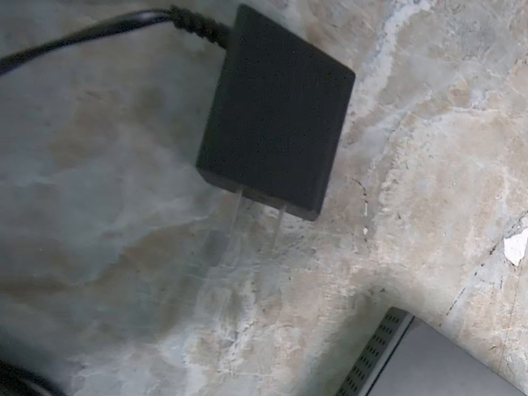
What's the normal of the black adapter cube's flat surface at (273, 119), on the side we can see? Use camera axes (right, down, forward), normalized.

x=0.00, y=-0.15, z=-0.99

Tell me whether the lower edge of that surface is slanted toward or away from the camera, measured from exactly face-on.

toward

